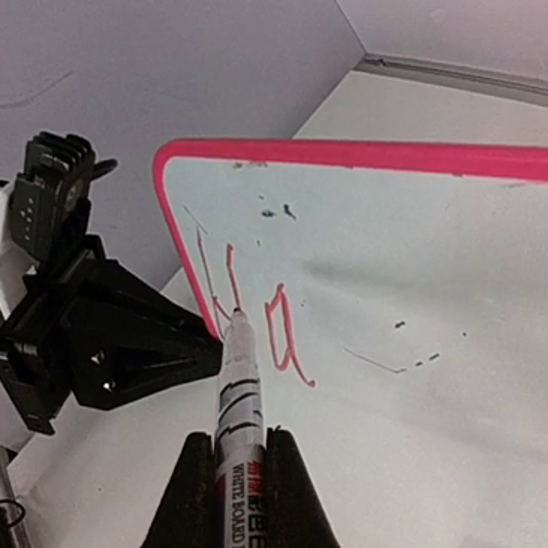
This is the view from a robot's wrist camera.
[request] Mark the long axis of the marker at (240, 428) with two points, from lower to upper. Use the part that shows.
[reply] (240, 547) and (240, 309)
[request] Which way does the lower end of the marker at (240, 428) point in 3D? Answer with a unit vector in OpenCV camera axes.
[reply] [0.06, 0.34, -0.94]
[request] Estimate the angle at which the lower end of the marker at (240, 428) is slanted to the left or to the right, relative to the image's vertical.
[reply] 0 degrees
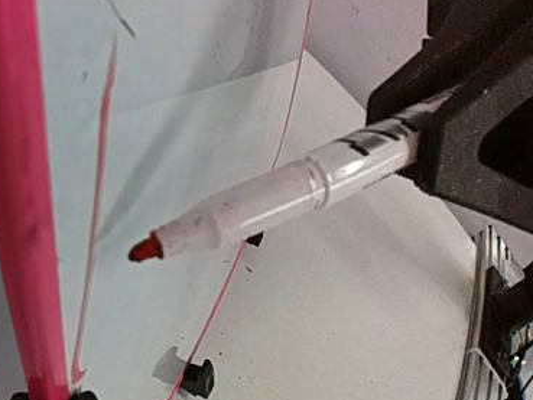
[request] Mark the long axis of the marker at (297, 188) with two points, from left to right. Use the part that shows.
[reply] (130, 260) and (460, 106)
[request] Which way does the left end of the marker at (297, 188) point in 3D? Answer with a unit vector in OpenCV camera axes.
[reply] [-0.83, 0.35, -0.44]
